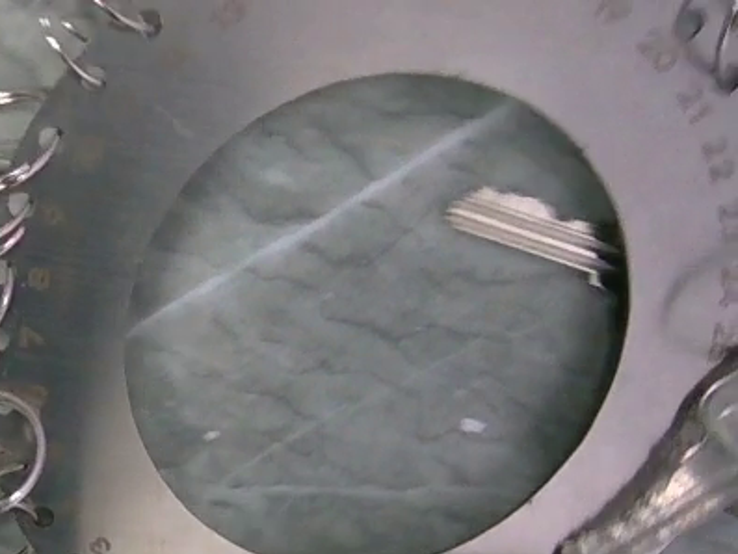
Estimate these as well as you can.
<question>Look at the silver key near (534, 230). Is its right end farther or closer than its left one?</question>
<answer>farther</answer>
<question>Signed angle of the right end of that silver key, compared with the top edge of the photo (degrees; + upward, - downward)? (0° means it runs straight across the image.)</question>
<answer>-22</answer>
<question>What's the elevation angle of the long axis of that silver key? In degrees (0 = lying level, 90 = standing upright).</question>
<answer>0 degrees</answer>
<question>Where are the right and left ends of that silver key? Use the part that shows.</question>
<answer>(620, 264) and (455, 199)</answer>
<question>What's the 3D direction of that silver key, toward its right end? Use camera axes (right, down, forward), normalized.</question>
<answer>[0.85, 0.39, 0.35]</answer>
